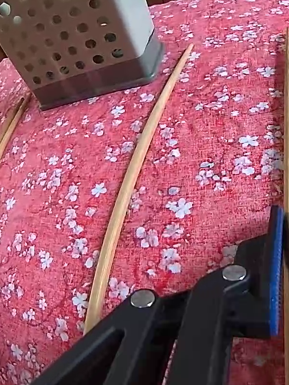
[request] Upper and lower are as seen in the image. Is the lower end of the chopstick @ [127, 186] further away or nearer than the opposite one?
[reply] Nearer
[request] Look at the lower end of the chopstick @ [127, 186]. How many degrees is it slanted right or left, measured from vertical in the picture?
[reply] Left by 19 deg
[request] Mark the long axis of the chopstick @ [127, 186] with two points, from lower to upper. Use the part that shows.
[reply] [90, 335] and [191, 44]
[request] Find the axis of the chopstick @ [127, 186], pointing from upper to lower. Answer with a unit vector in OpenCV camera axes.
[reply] [-0.30, 0.86, -0.41]
